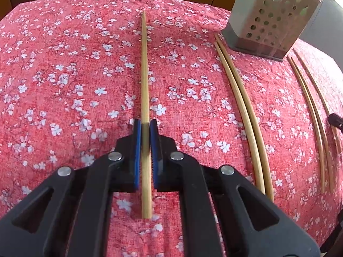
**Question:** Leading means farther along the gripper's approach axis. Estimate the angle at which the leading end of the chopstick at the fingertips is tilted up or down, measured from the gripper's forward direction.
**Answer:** up by 36 degrees

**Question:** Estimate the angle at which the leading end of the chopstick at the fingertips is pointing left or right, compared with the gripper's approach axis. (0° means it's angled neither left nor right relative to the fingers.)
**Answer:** left by 1 degree

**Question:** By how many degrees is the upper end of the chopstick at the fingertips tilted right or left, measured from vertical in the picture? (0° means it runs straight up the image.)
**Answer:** left by 1 degree

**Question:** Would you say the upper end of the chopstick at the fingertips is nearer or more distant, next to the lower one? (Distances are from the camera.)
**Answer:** more distant

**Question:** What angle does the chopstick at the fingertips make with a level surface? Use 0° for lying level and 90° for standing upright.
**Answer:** 1 degree

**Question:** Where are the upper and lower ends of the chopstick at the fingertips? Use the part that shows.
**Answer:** <143, 10> and <146, 218>

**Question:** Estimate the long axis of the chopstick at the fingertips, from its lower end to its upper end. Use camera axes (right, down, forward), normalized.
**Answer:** (-0.09, -0.92, 0.39)

